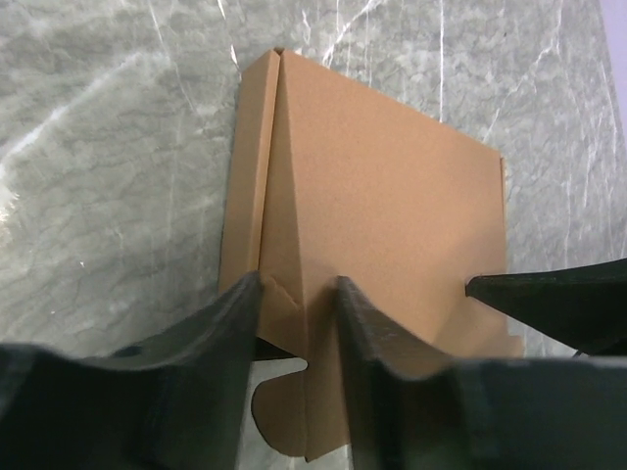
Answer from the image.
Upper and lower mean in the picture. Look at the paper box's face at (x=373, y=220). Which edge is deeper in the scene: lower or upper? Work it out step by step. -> Normal (right, down, forward): x=0.63, y=-0.13, z=-0.77
Result: Upper
